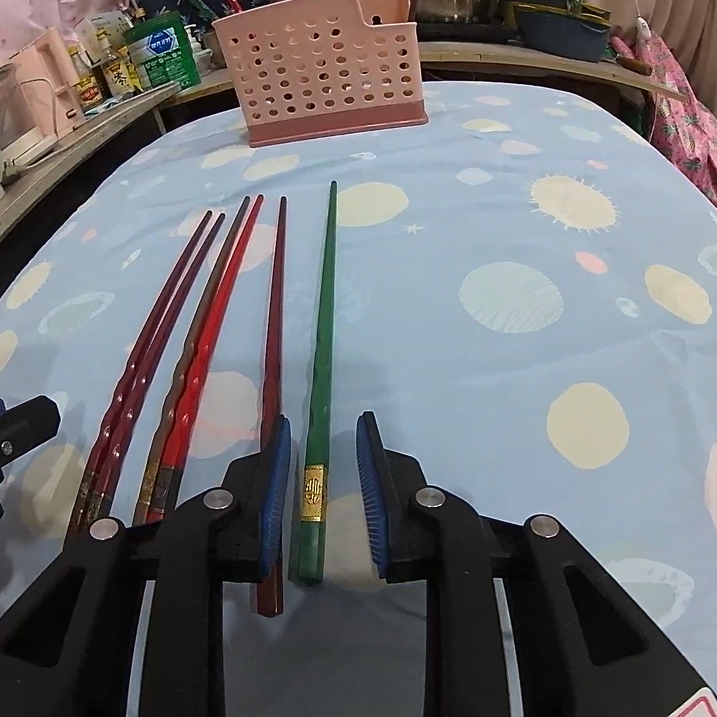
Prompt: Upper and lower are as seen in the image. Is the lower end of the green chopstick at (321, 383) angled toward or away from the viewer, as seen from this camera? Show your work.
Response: Ends: lower (308, 584); upper (334, 181)
Axis, upper to lower (right, down, forward): x=0.01, y=0.79, z=-0.61
Result: toward the viewer

